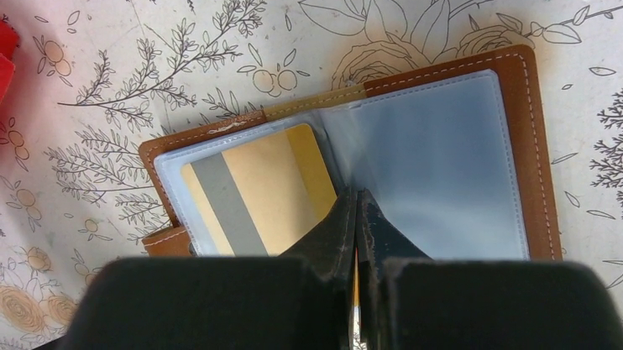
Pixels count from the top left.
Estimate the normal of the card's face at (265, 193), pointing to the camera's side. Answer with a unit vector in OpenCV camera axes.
[-0.15, 0.32, -0.93]
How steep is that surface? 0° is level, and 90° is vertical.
12 degrees
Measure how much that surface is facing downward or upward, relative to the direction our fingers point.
35 degrees upward
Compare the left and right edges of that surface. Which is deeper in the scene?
the left edge
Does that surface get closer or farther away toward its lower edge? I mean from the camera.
farther away
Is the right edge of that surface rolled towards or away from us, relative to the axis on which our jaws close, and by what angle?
1 degree towards us
